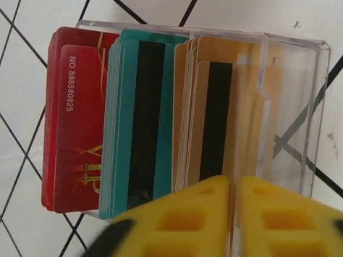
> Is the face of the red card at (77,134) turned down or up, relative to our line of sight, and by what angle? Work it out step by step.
Normal (right, down, forward): (0.10, 0.23, -0.97)
Result: Down by 14°
